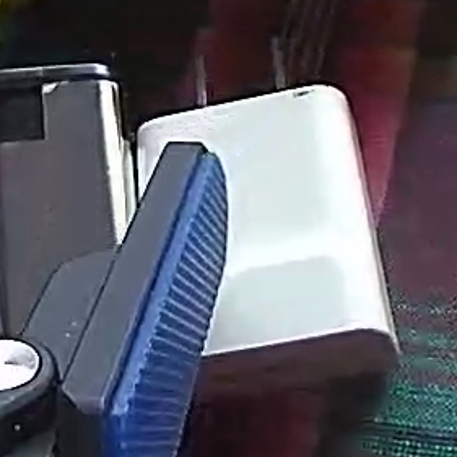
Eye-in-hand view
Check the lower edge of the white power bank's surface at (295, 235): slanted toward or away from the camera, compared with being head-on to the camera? toward
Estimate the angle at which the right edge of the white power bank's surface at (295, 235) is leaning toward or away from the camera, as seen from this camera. 7° toward
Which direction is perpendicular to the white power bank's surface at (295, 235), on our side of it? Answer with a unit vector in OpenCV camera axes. [-0.15, -0.46, -0.87]
